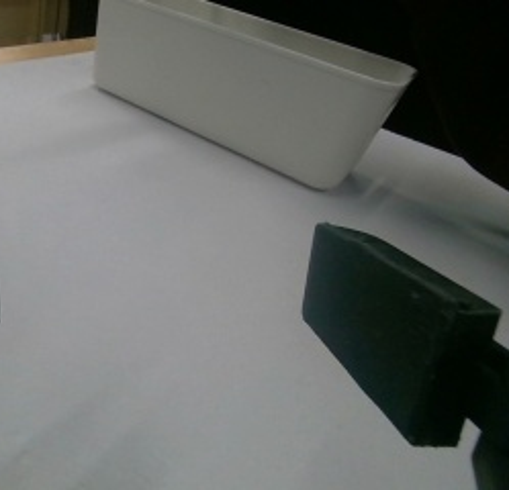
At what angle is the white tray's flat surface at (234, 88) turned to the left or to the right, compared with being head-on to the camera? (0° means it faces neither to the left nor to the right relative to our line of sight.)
to the left by 25 degrees
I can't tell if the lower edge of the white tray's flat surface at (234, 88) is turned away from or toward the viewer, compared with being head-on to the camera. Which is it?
away from the viewer
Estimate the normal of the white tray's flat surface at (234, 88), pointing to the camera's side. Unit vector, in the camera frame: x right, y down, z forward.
(-0.39, 0.43, -0.81)
